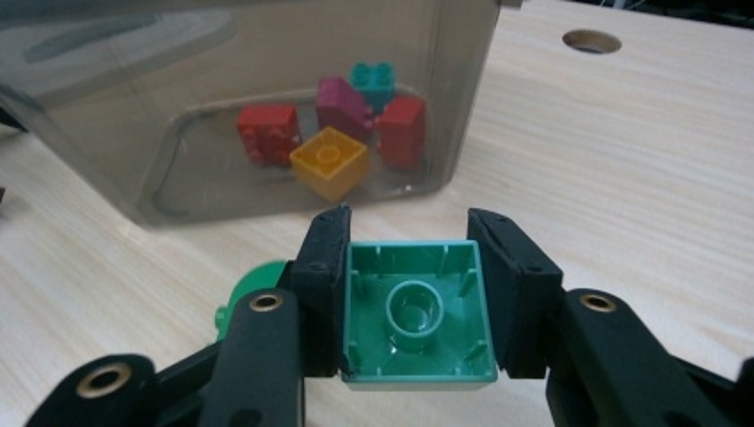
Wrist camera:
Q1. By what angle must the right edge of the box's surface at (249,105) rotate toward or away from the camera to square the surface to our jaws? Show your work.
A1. Normal (right, down, forward): x=0.14, y=0.82, z=-0.56
Line between the fingertips: x=1.00, y=0.01, z=0.01
Result: Turn it toward the camera by 8 degrees.

